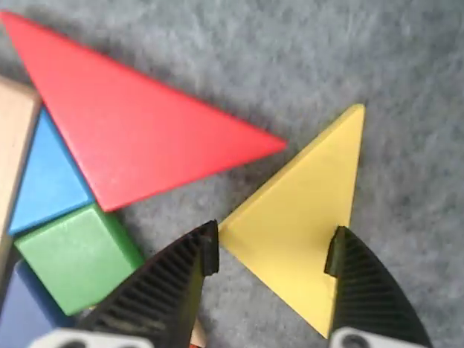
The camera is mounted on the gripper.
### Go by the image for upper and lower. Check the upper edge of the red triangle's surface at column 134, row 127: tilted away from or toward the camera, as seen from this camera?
toward

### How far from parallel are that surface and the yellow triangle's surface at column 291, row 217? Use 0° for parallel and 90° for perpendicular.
2°

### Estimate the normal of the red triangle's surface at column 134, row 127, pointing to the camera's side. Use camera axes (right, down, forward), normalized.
x=0.02, y=0.30, z=-0.95

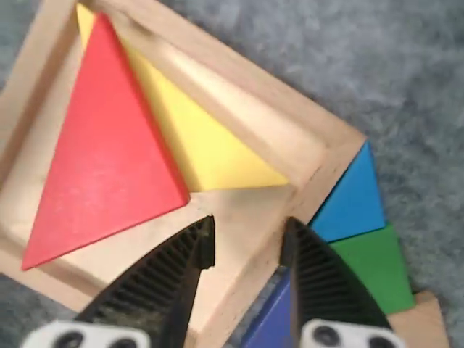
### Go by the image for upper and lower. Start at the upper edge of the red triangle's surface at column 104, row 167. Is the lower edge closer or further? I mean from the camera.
further

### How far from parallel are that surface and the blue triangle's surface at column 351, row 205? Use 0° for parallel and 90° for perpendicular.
2°

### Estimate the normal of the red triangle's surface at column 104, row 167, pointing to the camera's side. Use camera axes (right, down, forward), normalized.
x=-0.02, y=0.20, z=-0.98

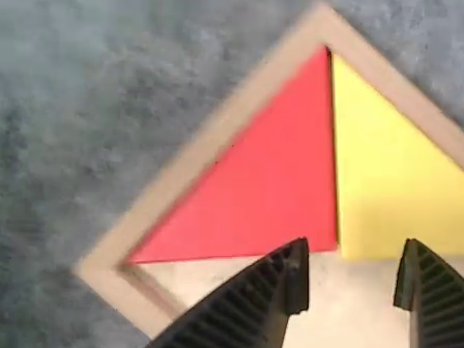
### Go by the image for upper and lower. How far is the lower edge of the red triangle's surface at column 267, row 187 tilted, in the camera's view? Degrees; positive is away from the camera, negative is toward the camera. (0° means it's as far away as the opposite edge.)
5

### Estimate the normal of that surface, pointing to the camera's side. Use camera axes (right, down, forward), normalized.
x=-0.20, y=0.06, z=-0.98

